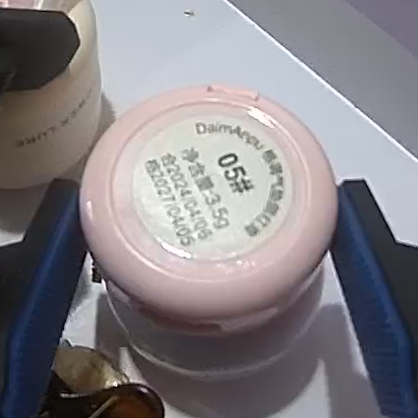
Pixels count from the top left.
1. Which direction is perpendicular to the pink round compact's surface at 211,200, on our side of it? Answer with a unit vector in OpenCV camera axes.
[-0.01, -0.37, -0.93]
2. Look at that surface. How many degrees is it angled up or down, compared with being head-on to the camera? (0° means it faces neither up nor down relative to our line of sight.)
up by 23°
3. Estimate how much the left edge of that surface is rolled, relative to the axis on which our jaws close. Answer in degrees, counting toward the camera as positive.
-1
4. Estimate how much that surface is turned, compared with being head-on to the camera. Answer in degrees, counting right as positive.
0
